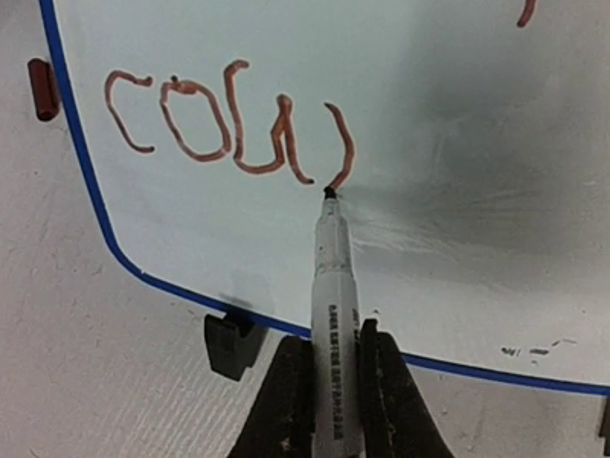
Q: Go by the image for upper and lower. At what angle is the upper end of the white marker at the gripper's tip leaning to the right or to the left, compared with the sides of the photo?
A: 2° left
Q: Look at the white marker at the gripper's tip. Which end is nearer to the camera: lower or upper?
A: Lower
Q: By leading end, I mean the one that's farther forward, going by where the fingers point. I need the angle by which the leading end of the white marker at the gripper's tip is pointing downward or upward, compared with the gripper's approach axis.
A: 3° down
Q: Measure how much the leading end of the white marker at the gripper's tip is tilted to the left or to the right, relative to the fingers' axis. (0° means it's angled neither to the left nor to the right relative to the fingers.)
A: 1° left
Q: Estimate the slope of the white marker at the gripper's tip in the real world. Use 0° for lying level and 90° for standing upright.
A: 38°
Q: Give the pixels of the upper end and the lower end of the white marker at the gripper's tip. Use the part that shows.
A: (331, 188) and (339, 457)
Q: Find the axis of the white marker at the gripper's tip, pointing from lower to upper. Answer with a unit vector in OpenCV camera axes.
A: [0.03, -0.61, 0.79]
